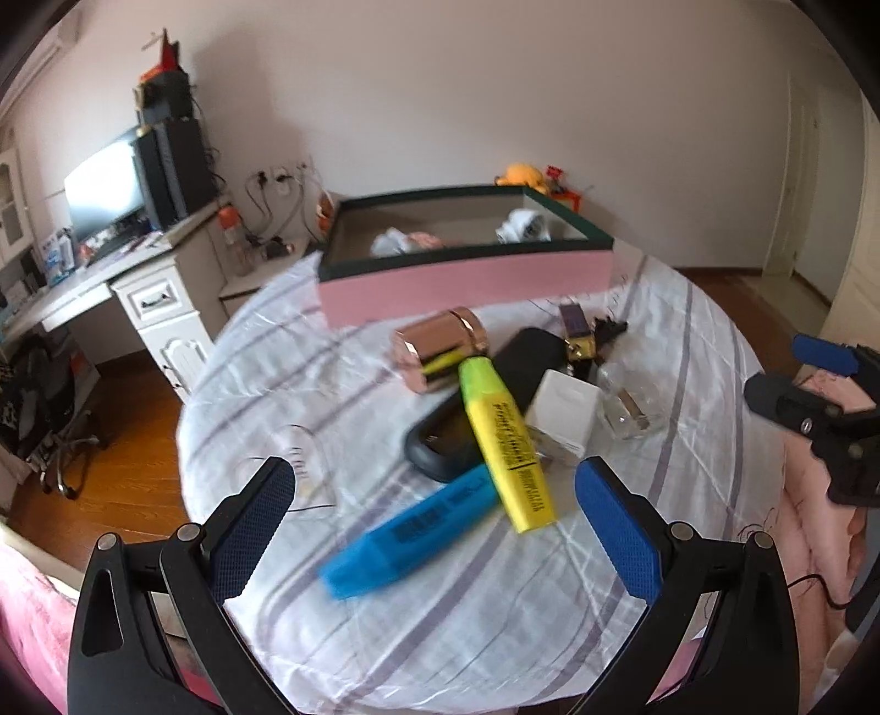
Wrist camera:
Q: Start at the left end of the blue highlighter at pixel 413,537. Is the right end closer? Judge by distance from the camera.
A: no
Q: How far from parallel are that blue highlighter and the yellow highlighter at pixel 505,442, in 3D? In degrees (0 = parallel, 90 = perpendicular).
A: 69°
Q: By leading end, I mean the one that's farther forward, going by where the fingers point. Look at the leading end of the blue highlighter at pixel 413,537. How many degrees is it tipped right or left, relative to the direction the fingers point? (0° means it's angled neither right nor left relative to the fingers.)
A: right by 57°
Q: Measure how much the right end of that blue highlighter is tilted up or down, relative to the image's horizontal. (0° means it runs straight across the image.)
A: up by 32°
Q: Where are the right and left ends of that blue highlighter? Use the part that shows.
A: 496,480 and 326,586
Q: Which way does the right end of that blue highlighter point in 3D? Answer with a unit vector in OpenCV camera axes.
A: x=0.80, y=-0.38, z=0.48
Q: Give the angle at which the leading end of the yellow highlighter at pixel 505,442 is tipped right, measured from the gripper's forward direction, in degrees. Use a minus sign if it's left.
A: -17
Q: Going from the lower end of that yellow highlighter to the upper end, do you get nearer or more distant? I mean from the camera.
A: more distant
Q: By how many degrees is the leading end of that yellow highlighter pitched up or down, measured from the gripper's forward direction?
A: up by 37°
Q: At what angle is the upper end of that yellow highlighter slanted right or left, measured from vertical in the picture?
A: left by 21°
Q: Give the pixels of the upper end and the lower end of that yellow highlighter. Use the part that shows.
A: 471,357 and 538,528
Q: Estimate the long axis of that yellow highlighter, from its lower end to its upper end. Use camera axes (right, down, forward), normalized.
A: x=-0.26, y=-0.76, z=0.60
